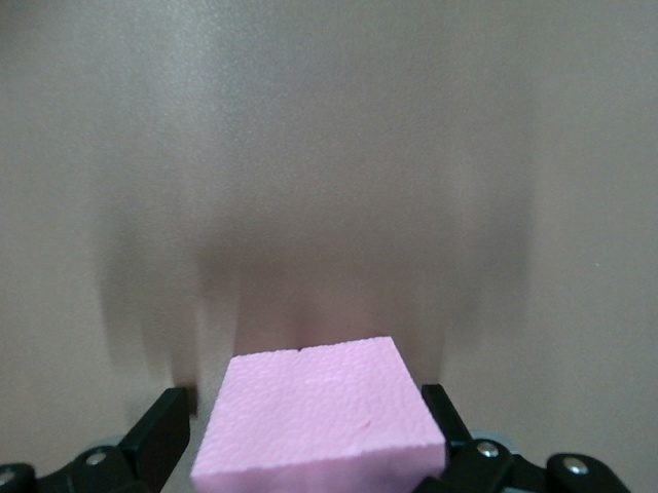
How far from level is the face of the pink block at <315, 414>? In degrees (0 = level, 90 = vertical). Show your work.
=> Normal (right, down, forward): x=-0.09, y=-0.97, z=-0.23
Up: x=0.07, y=0.18, z=-0.98
Result: 87°
